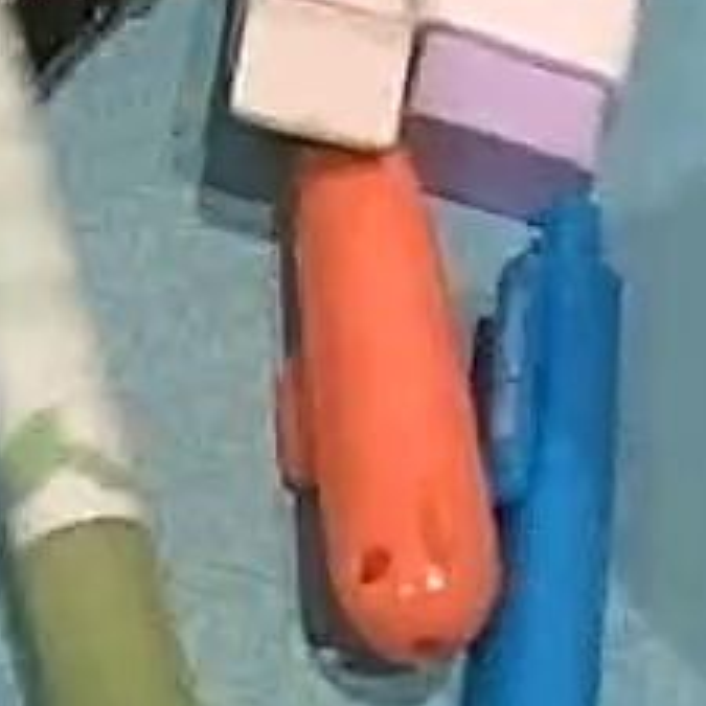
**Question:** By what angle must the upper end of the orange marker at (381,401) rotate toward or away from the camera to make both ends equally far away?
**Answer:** turn it 40° toward the camera

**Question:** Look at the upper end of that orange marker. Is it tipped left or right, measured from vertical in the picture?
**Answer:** left

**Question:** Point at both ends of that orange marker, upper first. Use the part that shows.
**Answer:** (341,141) and (416,663)

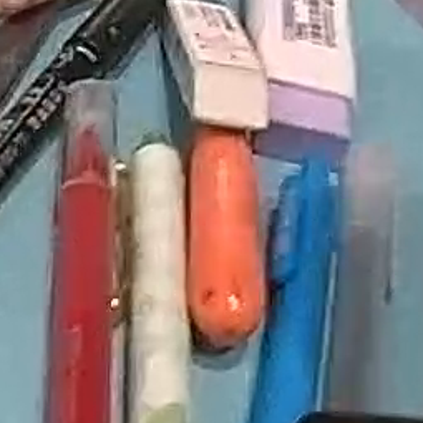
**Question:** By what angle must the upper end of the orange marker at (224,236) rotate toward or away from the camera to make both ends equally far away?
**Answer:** turn it 46° toward the camera

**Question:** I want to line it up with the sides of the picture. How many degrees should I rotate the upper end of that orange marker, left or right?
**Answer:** turn it 3° right

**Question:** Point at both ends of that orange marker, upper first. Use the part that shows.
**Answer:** (218,124) and (229,349)

